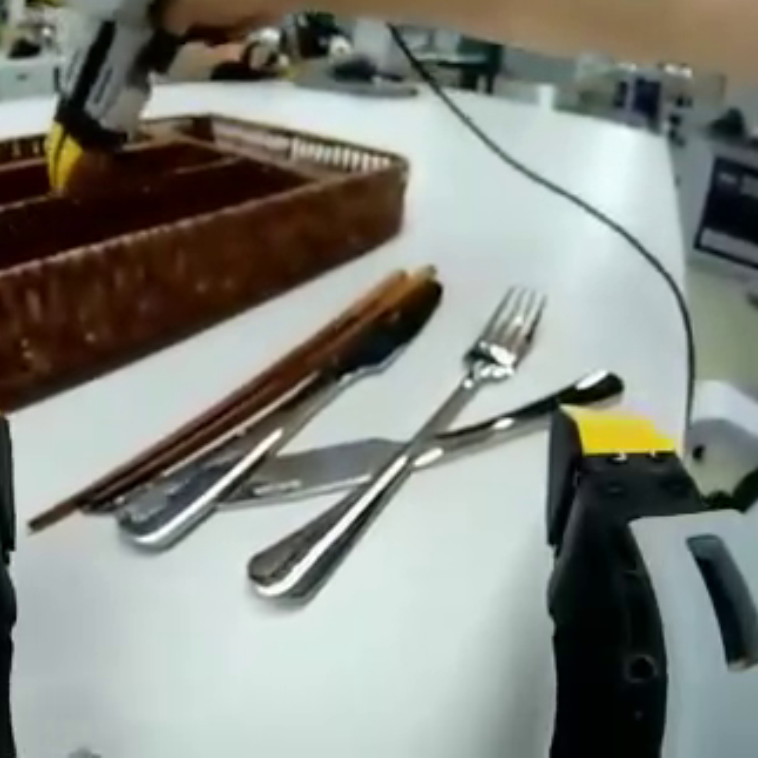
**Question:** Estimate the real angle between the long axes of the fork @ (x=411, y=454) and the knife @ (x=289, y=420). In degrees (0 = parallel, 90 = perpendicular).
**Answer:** 3°

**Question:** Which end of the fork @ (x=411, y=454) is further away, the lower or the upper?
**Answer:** Upper

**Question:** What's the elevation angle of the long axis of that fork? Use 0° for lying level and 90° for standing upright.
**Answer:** 0°

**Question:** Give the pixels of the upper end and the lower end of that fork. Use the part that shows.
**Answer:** (x=535, y=291) and (x=263, y=596)

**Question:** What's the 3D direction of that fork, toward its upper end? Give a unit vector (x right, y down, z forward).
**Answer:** x=0.52, y=-0.45, z=0.73

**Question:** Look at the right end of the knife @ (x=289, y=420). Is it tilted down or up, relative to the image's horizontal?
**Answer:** Up

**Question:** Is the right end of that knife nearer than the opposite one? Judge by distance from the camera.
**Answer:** No

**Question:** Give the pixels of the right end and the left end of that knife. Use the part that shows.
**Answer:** (x=440, y=285) and (x=126, y=537)

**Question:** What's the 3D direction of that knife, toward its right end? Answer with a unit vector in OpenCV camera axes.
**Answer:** x=0.48, y=-0.48, z=0.73

